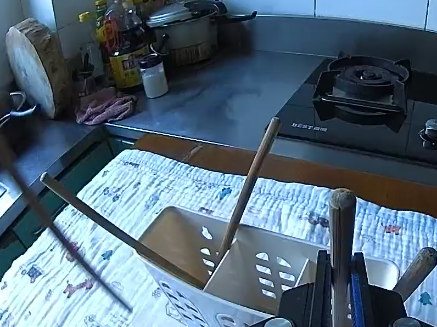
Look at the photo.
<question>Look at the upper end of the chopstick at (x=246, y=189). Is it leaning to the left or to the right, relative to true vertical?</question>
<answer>Right</answer>
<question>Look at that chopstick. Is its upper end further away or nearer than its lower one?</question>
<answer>Nearer</answer>
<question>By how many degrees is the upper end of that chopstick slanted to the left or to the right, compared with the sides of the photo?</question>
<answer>22° right</answer>
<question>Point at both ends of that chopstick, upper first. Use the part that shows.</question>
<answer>(x=277, y=117) and (x=219, y=262)</answer>
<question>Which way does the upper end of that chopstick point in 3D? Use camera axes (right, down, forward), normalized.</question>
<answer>x=0.29, y=-0.83, z=-0.48</answer>
